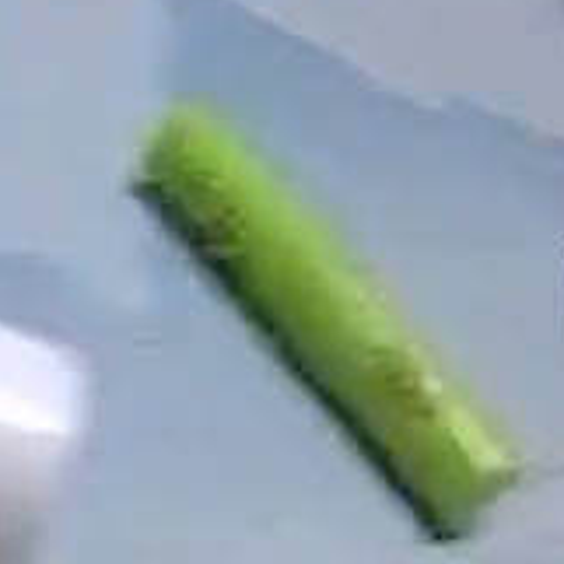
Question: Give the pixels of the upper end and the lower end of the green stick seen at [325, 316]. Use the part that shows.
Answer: [153, 123] and [490, 514]

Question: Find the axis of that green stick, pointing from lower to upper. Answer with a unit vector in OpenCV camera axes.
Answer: [-0.66, -0.69, 0.30]

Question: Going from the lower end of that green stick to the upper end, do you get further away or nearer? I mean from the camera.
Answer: Further away

